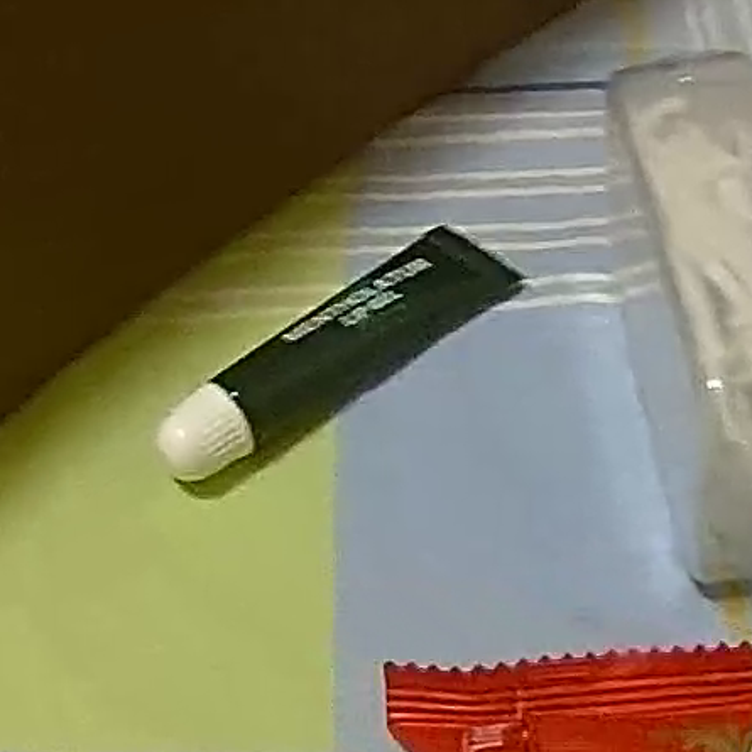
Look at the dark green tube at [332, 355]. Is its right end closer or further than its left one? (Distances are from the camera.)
Further.
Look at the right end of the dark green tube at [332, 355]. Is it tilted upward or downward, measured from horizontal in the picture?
Upward.
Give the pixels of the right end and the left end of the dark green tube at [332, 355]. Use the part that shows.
[498, 239] and [170, 475]
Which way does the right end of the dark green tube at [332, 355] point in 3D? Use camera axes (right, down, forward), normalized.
[0.72, -0.53, 0.45]
